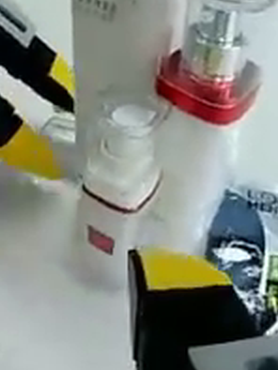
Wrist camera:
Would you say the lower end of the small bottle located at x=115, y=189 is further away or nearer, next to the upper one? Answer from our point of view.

Further away.

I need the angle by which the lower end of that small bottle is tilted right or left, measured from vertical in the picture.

10 degrees left.

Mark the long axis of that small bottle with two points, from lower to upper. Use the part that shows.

x=97, y=283 and x=131, y=95

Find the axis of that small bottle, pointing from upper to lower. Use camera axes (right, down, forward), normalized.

(-0.16, 0.72, 0.67)

